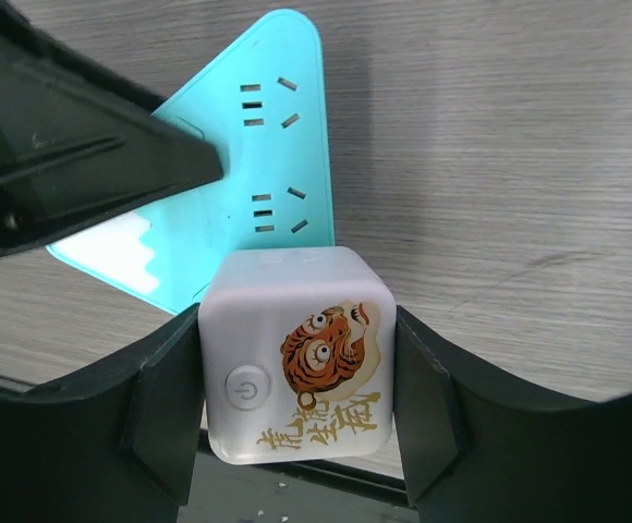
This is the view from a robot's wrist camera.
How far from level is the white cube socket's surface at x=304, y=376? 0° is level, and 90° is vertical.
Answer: 24 deg
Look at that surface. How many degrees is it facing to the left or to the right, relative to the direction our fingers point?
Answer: 7 deg right
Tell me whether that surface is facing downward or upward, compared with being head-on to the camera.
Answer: down
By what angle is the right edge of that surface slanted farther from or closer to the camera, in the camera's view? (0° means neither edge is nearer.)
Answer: 5 deg farther
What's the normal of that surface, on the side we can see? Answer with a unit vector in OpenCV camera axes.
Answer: (0.11, 0.16, -0.98)
